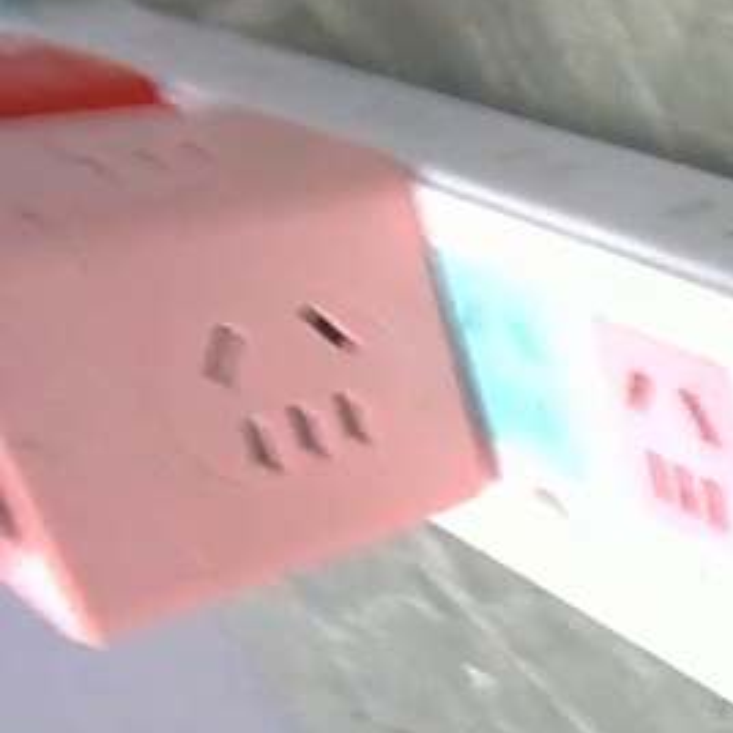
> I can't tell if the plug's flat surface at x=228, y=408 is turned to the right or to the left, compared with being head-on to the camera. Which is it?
Right.
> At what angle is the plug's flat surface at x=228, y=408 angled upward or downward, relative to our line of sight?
Down by 16 degrees.
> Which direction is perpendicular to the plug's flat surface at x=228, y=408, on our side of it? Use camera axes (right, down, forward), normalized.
[0.35, 0.24, -0.90]
